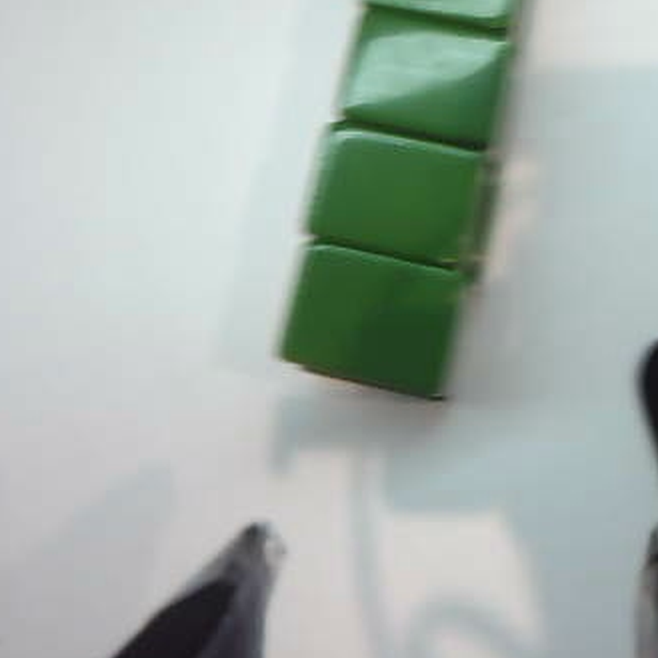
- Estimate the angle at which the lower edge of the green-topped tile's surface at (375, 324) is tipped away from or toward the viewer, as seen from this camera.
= 5 degrees toward the viewer
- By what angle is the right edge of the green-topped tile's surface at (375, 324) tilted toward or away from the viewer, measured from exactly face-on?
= 12 degrees toward the viewer
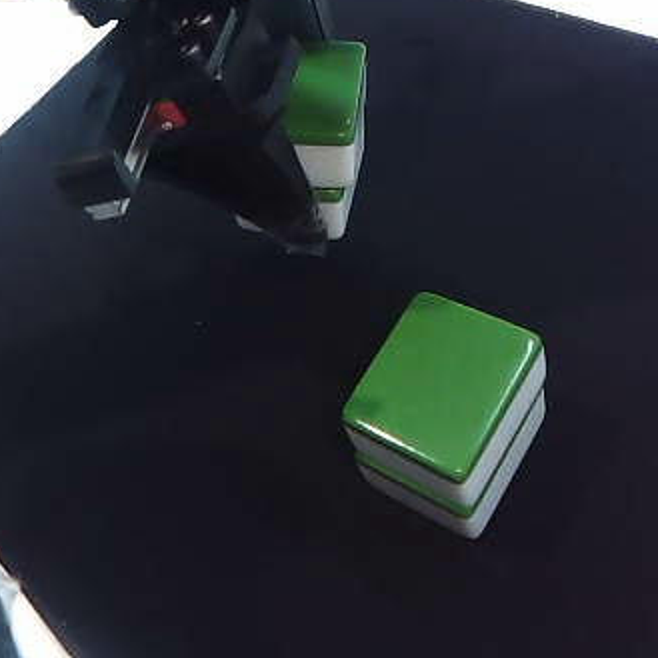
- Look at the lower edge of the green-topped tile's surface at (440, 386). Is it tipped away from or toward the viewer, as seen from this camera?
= toward the viewer
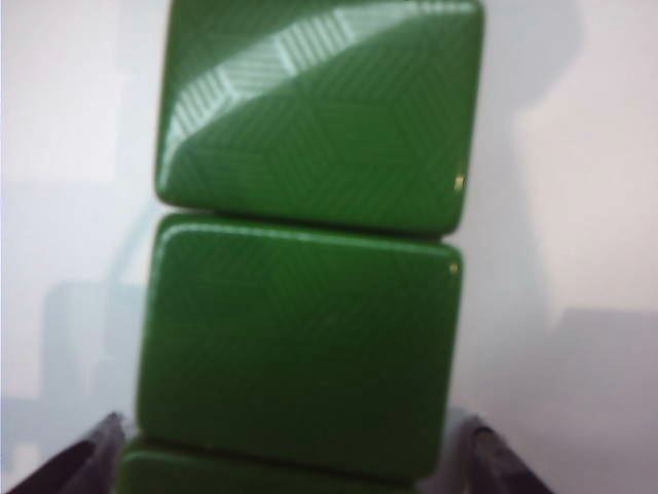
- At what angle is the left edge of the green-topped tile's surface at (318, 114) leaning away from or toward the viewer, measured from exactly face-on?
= 8 degrees away from the viewer
